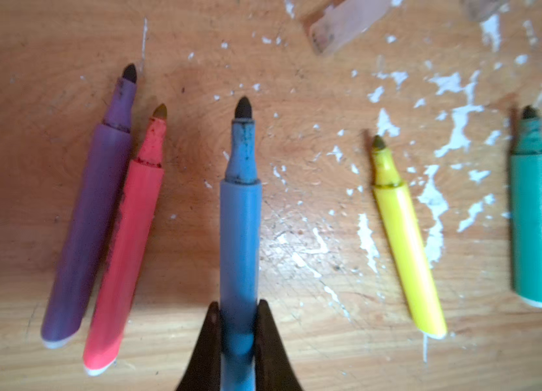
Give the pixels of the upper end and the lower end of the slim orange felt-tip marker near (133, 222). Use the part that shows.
(163, 104) and (94, 375)
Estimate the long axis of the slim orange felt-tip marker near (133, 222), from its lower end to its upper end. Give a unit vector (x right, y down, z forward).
(0.31, -0.95, -0.06)
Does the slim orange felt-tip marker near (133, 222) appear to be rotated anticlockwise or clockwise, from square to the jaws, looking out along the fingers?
clockwise
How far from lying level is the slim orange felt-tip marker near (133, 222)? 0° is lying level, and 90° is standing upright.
1°
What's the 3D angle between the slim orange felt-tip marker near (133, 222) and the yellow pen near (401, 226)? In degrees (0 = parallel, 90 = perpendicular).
41°
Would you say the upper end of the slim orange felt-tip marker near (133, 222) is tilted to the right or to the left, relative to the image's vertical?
right
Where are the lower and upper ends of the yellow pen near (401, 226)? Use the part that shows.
(432, 338) and (375, 136)
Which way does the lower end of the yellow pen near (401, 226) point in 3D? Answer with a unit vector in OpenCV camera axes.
(0.37, 0.89, 0.28)
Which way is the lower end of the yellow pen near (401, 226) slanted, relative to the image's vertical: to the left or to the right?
right
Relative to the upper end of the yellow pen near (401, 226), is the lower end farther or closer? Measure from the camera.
farther
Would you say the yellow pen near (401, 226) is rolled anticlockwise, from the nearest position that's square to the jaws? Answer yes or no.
yes
